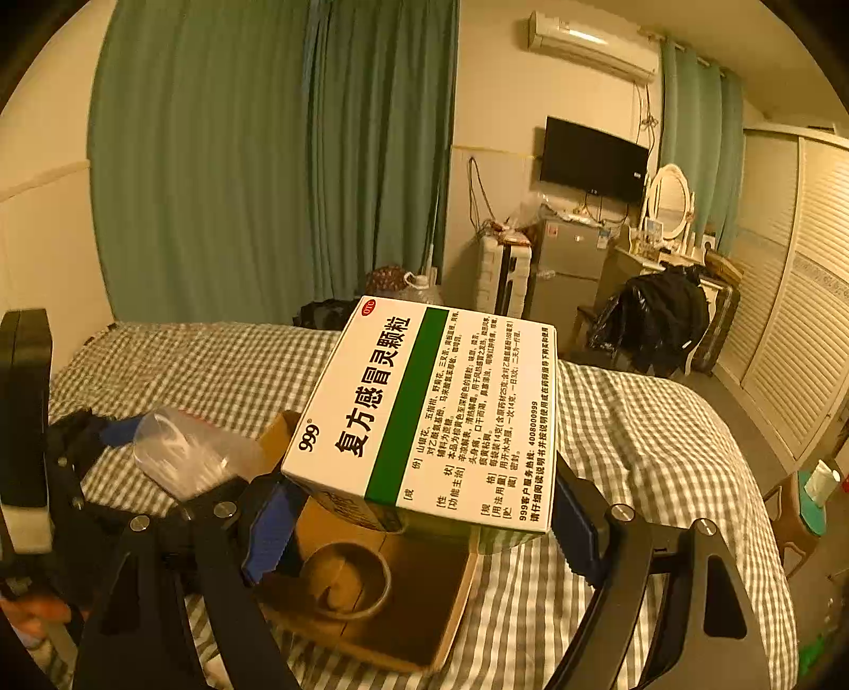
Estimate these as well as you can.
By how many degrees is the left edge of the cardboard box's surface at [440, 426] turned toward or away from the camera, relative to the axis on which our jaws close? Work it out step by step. Normal (right, down, forward): x=-0.04, y=-0.65, z=-0.76
Line between the fingertips: x=1.00, y=0.00, z=0.00
Result: Away from the camera by 3 degrees.
